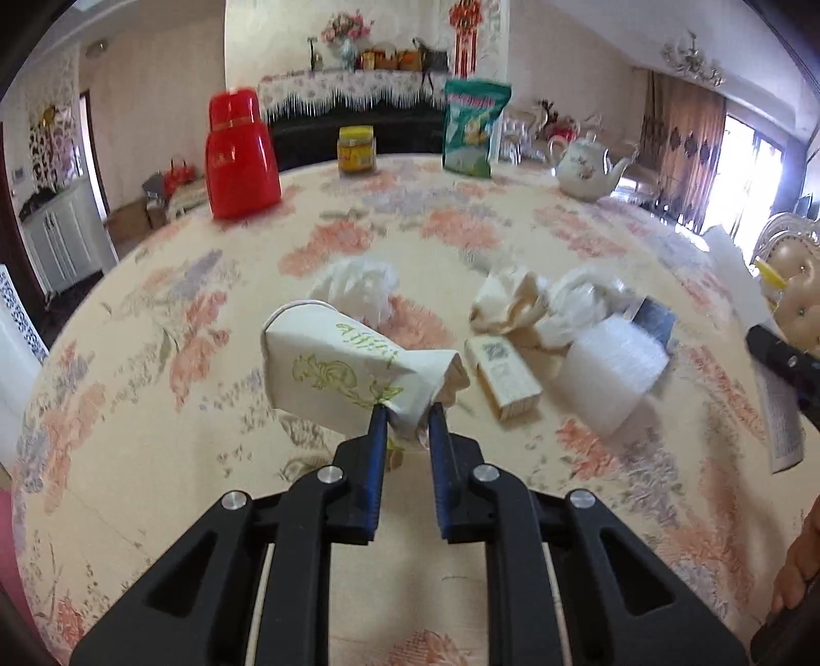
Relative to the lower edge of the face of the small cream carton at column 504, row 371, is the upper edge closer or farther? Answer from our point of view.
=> Farther.
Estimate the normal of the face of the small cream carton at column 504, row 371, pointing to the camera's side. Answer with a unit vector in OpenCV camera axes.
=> x=-0.06, y=-0.75, z=-0.66
